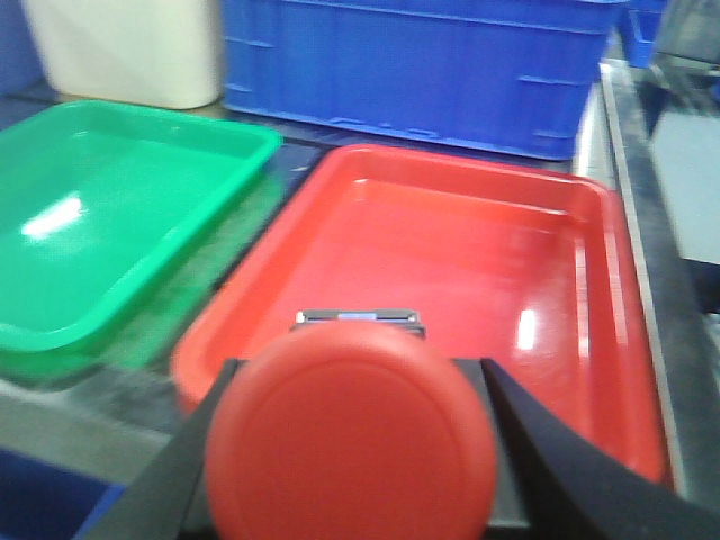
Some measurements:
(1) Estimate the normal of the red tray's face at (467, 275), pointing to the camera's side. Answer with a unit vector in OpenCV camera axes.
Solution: [0.04, -0.78, -0.62]
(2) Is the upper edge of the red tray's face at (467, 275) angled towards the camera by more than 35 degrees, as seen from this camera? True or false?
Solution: false
